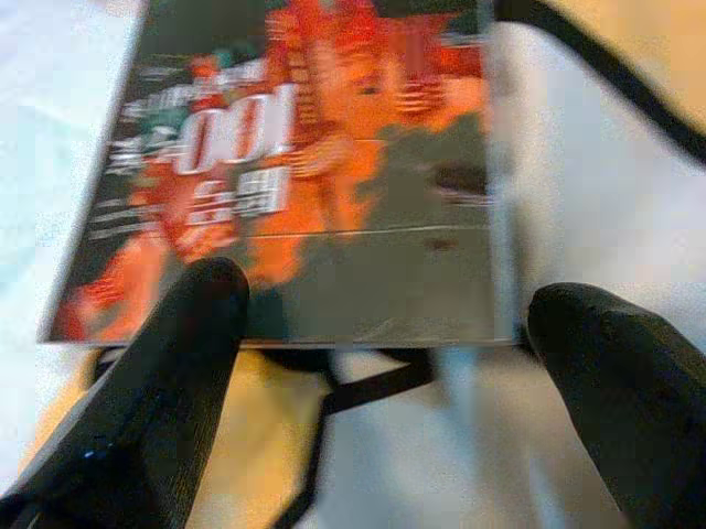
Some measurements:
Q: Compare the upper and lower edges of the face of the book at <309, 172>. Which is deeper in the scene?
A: the upper edge
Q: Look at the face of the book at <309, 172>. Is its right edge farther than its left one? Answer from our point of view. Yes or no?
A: no
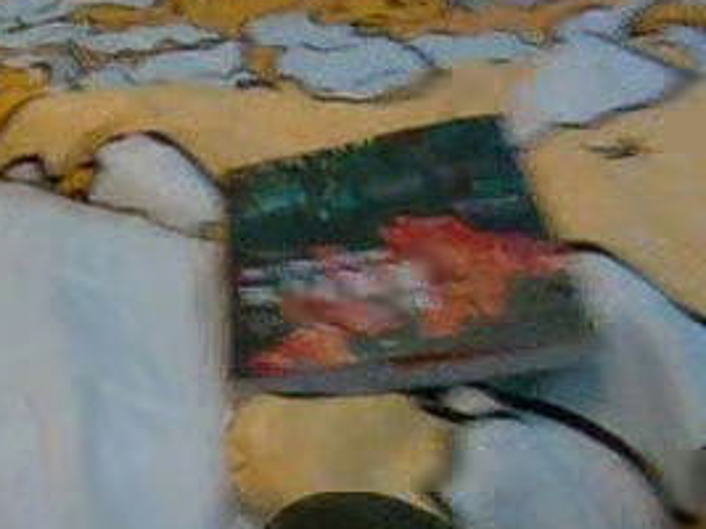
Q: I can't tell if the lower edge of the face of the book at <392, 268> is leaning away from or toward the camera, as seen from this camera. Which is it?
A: toward the camera
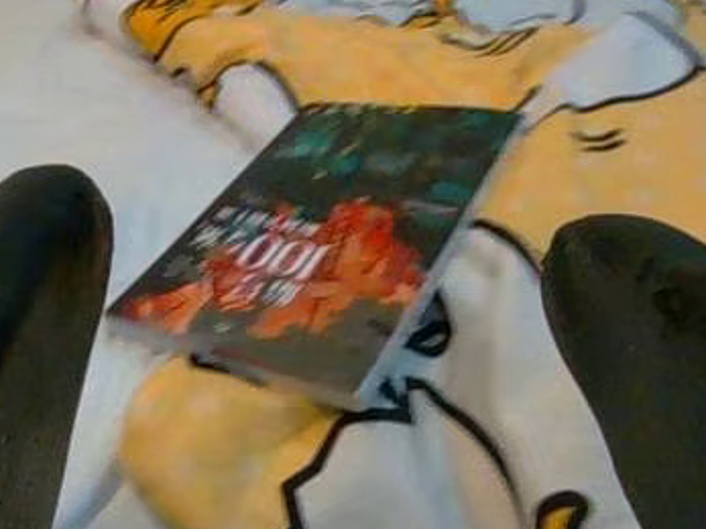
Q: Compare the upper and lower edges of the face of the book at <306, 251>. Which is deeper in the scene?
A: the upper edge
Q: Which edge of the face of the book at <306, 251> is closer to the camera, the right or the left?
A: the right edge
